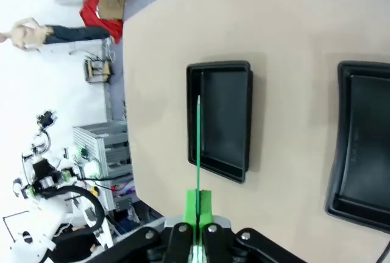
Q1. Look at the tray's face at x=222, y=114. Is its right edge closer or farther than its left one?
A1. Closer

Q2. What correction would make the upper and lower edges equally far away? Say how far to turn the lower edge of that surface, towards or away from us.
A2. Turn it 7 degrees towards us

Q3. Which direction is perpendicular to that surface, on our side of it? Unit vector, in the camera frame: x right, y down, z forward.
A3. [-0.73, 0.15, -0.66]

